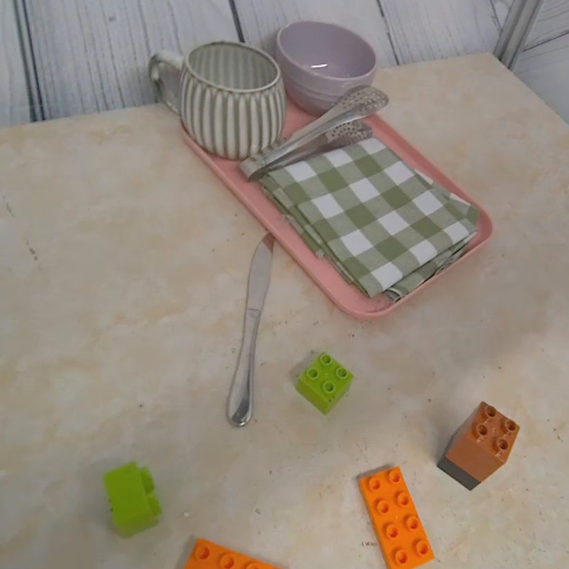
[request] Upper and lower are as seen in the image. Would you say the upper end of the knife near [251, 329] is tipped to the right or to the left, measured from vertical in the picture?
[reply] Right
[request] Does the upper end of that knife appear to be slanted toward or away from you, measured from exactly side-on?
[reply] Away
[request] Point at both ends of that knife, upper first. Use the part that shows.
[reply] [266, 233] and [236, 426]
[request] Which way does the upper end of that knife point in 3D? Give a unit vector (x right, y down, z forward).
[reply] x=0.10, y=-0.78, z=0.62
